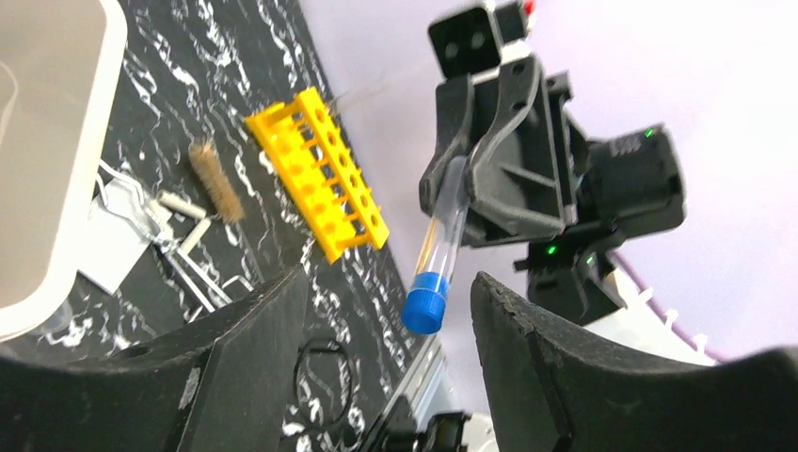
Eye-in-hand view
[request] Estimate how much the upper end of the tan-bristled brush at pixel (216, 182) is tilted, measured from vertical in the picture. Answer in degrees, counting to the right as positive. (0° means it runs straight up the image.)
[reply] -25
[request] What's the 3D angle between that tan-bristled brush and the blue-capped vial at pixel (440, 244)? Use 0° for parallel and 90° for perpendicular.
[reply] 75°
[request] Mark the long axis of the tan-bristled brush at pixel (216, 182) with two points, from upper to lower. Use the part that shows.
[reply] (196, 140) and (235, 222)
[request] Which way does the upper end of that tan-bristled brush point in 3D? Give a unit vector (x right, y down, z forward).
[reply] x=-0.31, y=-0.90, z=-0.31
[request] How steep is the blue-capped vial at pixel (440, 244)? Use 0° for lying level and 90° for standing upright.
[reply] 2°
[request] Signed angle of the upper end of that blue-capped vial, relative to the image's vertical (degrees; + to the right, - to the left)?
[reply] 14
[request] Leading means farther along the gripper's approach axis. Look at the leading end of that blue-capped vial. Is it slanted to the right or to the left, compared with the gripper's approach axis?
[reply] right
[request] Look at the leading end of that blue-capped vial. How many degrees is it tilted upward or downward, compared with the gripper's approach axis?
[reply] 9° down
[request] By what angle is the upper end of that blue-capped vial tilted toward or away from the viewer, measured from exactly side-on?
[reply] 50° away
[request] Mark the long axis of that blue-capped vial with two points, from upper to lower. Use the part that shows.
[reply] (462, 156) and (419, 333)
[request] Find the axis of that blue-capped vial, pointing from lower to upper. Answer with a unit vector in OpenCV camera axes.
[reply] x=0.24, y=-0.63, z=0.74
